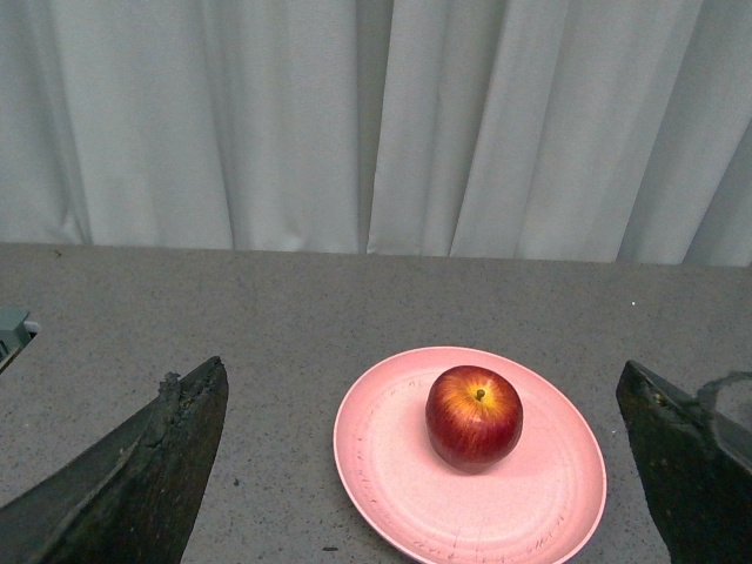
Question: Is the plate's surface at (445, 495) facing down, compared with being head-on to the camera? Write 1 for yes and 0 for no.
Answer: 0

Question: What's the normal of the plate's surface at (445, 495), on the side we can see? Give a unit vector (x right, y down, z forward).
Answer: (0.07, -0.81, -0.58)

